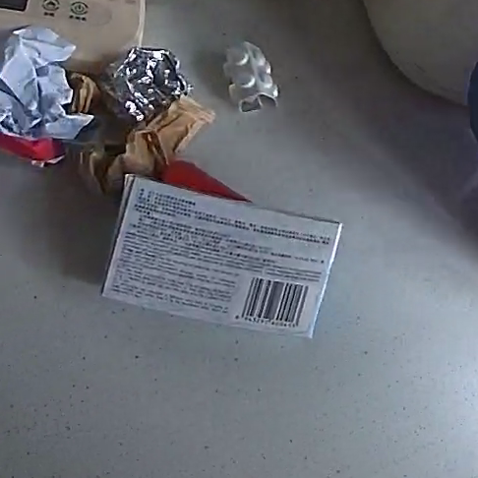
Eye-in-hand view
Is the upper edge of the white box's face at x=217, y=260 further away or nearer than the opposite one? nearer
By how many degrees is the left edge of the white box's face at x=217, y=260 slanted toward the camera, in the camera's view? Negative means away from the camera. 7
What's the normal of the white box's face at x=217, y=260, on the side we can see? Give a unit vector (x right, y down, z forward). x=0.15, y=0.14, z=-0.98
